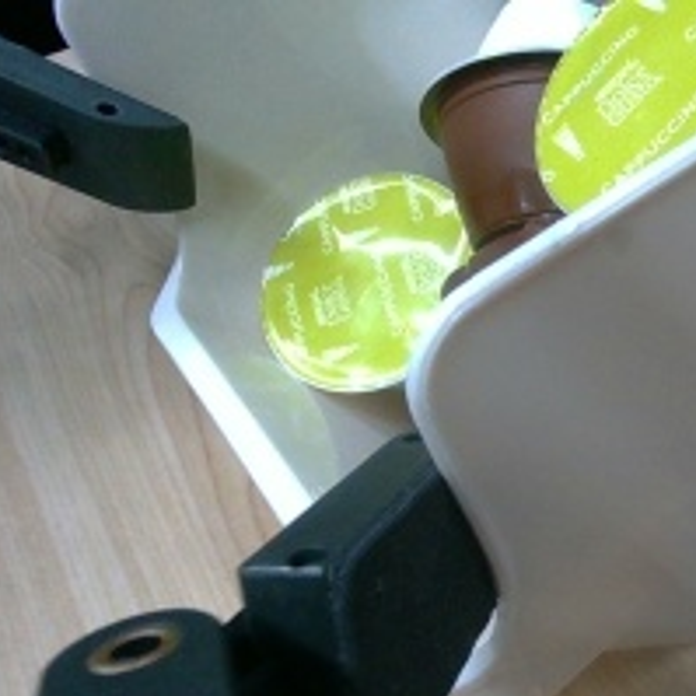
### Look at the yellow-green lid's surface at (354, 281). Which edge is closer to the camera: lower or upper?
Lower

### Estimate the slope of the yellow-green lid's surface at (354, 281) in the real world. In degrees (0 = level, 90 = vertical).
23°

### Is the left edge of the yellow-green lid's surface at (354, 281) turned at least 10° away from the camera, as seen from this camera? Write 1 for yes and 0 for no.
1

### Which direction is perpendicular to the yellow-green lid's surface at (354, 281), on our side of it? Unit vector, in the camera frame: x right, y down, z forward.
x=-0.43, y=-0.37, z=-0.82

